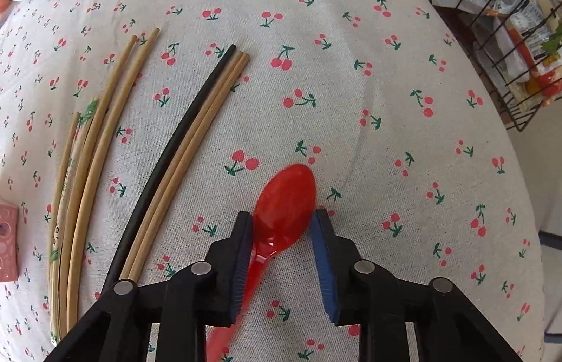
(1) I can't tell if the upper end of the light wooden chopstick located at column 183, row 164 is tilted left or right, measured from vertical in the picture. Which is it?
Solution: right
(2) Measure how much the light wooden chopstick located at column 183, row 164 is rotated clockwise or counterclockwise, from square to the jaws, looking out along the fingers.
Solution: clockwise by 28°
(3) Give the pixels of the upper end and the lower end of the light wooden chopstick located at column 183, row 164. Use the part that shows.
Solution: column 247, row 54 and column 132, row 279
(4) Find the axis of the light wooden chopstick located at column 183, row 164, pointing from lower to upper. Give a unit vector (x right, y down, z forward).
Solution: [0.42, -0.90, 0.11]
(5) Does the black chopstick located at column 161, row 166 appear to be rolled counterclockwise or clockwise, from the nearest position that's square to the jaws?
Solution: clockwise
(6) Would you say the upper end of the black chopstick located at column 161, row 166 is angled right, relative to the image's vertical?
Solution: yes
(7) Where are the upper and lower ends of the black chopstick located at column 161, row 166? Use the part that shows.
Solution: column 235, row 45 and column 106, row 295
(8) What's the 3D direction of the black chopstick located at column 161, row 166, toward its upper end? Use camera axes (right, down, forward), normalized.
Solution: [0.45, -0.89, 0.10]
